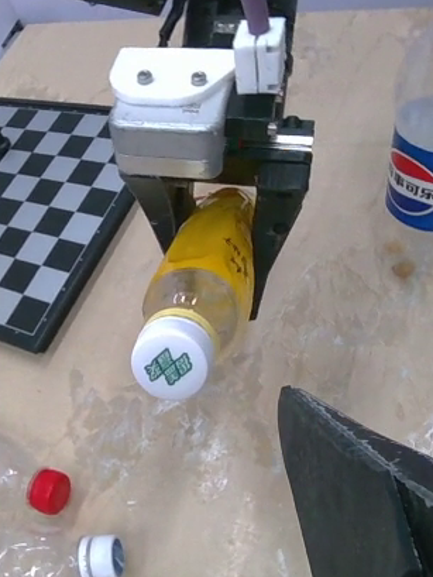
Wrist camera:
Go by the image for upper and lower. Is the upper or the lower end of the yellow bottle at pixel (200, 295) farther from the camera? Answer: Upper.
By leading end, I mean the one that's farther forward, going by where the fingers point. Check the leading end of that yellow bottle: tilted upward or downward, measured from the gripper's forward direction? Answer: Down.
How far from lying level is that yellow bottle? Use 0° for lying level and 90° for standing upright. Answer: 23 degrees.
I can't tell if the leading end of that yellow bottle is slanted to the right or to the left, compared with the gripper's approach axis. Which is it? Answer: Right.
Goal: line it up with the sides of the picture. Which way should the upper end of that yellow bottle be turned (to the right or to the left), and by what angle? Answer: Turn it left by 20 degrees.
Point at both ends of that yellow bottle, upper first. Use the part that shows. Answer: (238, 190) and (162, 399)
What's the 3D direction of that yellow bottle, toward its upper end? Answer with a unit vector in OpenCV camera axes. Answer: x=0.18, y=-0.55, z=0.82
